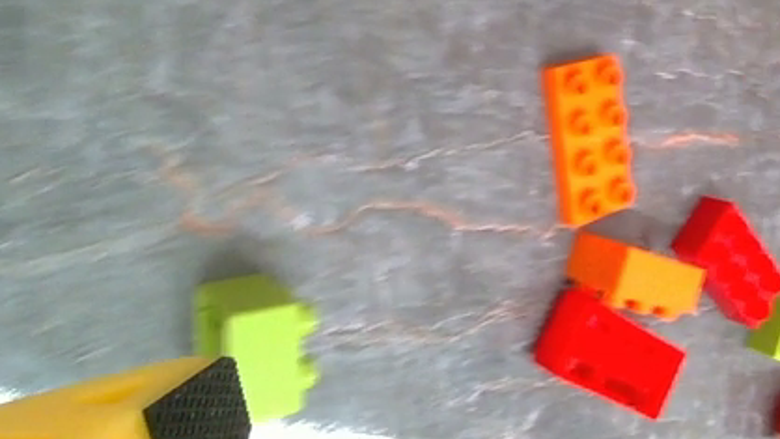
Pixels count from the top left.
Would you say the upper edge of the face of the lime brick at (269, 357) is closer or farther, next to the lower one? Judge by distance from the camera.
Closer.
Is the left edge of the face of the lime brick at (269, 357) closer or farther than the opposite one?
Closer.
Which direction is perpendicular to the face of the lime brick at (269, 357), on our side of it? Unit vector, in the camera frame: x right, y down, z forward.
(0.44, 0.19, -0.88)
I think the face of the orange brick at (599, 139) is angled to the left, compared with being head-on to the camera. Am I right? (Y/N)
N
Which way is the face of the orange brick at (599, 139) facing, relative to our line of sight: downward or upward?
Down.
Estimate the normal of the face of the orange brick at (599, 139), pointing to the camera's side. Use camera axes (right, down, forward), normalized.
(0.38, 0.20, -0.90)
